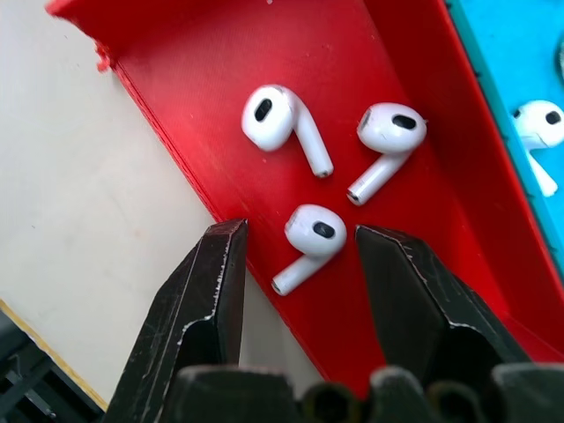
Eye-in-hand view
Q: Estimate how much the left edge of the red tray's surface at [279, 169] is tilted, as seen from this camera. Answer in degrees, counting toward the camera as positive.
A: 3
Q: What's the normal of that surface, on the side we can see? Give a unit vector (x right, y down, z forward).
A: [0.05, 0.21, -0.98]
